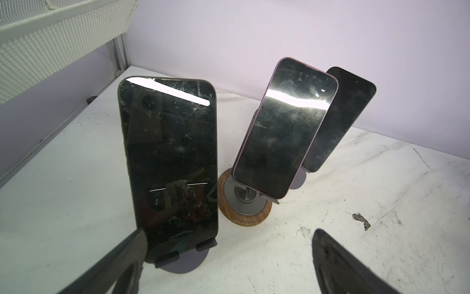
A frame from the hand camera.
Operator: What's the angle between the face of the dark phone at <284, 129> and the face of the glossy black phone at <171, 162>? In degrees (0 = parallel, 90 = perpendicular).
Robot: 30°.
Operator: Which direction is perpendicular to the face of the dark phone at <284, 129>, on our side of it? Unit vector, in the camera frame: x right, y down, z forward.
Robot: (-0.07, 0.19, -0.98)
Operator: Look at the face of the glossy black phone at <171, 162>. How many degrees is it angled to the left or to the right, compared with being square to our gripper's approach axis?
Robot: Right by 25°.
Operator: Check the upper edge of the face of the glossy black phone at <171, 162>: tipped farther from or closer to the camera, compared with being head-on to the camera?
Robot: Closer.
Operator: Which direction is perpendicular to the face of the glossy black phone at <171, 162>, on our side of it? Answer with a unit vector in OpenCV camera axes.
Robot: (0.44, 0.22, -0.87)
